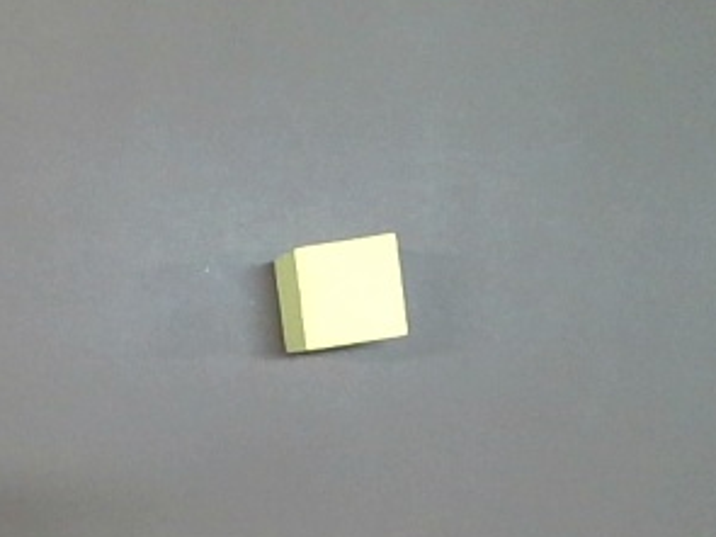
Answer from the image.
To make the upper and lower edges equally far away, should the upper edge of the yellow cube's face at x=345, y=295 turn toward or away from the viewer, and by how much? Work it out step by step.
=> Normal (right, down, forward): [0.22, -0.09, -0.97]
Result: Turn it toward the viewer by 4 deg
